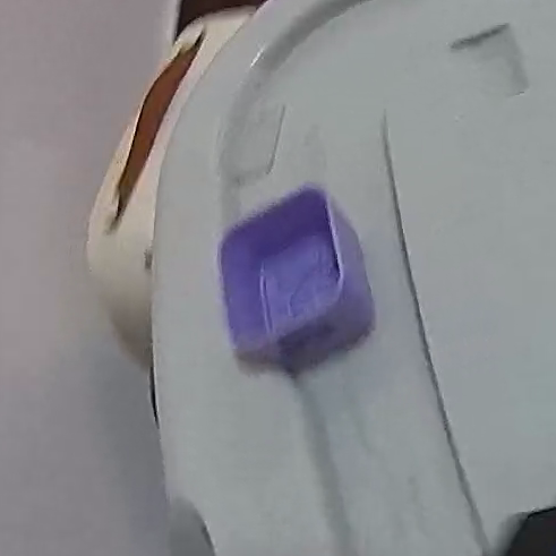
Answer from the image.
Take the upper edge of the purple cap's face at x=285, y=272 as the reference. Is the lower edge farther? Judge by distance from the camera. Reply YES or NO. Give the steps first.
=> Normal (right, down, forward): x=-0.50, y=-0.29, z=-0.81
Result: NO
